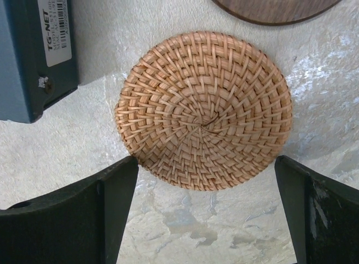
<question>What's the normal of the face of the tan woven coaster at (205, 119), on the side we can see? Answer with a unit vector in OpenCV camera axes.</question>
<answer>[-0.13, 0.44, -0.89]</answer>
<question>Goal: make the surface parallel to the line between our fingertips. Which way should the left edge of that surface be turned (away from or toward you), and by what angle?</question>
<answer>Turn it 1 degree toward me.</answer>
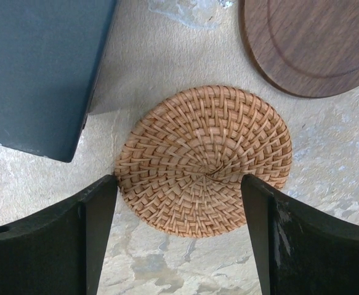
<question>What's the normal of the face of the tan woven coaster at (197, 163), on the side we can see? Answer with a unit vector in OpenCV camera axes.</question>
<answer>[0.09, 0.44, -0.90]</answer>
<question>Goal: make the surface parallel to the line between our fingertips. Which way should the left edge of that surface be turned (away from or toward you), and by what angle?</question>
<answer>Turn it 6 degrees away from me.</answer>
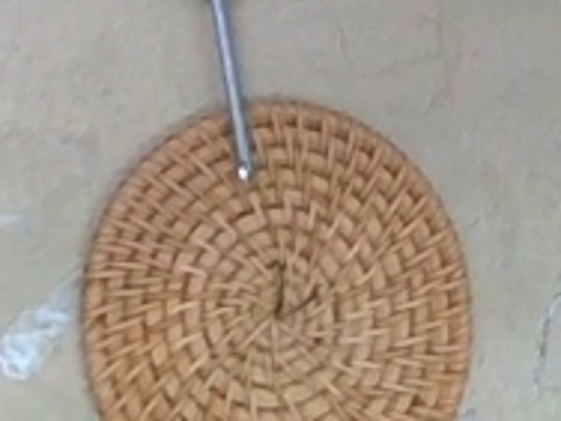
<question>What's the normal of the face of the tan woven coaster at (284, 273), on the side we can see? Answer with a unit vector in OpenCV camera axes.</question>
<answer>[0.16, 0.04, -0.99]</answer>
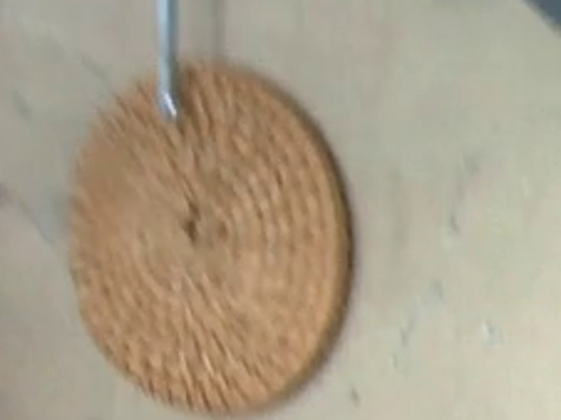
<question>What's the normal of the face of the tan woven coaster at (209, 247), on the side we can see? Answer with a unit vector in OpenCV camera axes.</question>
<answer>[-0.74, -0.11, -0.66]</answer>
